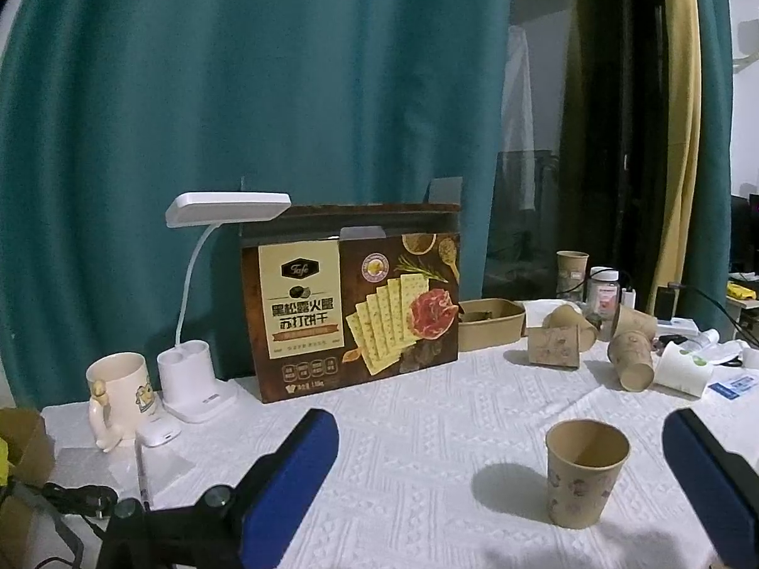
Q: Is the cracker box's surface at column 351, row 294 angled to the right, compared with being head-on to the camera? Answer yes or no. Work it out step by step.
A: Normal (right, down, forward): [0.38, 0.19, -0.91]
Result: Yes
